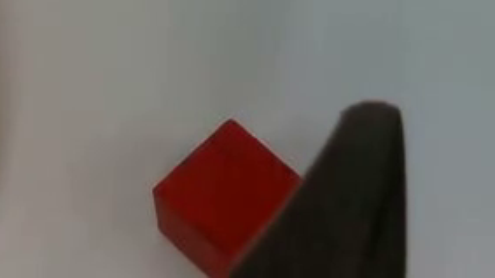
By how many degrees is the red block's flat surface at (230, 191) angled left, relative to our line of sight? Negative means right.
2

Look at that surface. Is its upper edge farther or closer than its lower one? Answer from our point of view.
Farther.

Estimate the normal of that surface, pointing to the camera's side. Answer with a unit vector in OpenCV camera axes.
x=-0.02, y=-0.47, z=-0.88

